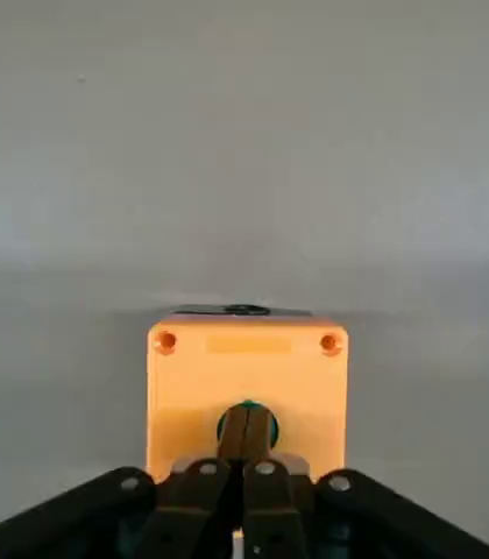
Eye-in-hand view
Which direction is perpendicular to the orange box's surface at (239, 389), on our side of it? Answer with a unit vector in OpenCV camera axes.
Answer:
x=0.01, y=-0.02, z=-1.00
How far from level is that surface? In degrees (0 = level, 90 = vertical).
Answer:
4°
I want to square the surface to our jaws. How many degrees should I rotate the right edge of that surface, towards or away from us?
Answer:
Turn it 6° towards us
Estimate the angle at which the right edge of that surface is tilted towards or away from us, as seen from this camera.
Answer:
0°
